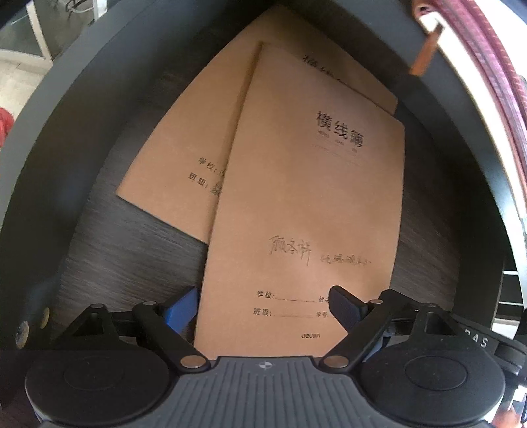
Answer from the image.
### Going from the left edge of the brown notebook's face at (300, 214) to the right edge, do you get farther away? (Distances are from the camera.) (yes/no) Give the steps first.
Normal (right, down, forward): x=0.38, y=-0.10, z=-0.92
Result: Yes.

